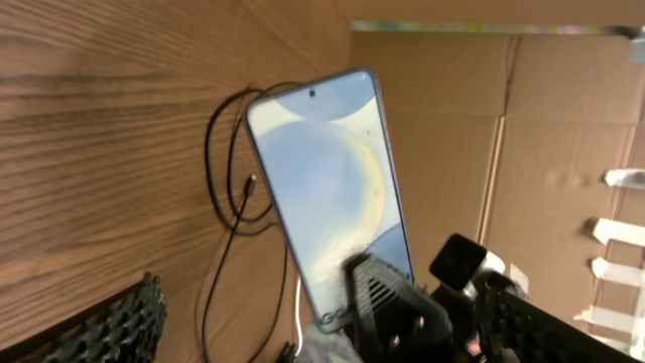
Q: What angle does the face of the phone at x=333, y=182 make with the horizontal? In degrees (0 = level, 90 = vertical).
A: 54 degrees.
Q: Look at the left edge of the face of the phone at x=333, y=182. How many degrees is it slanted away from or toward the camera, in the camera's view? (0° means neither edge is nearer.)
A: 23 degrees toward the camera.
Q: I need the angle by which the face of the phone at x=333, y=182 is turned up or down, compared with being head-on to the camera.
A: 17 degrees down.
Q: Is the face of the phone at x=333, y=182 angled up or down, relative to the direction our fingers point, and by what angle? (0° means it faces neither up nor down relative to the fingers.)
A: 10 degrees up.
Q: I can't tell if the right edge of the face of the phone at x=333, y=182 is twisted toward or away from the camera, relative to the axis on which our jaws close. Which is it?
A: Away from the camera.
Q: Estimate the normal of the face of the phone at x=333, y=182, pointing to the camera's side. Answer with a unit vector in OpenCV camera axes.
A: x=0.35, y=0.27, z=-0.90
